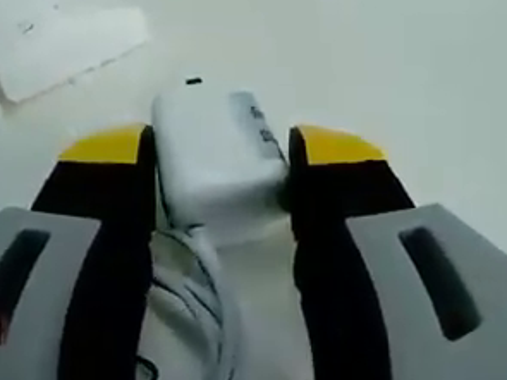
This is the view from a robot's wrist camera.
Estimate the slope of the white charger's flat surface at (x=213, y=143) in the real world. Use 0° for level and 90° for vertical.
5 degrees
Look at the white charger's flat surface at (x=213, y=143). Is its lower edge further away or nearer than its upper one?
nearer
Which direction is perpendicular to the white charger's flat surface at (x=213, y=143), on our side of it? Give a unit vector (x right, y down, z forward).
[0.04, -0.58, -0.82]
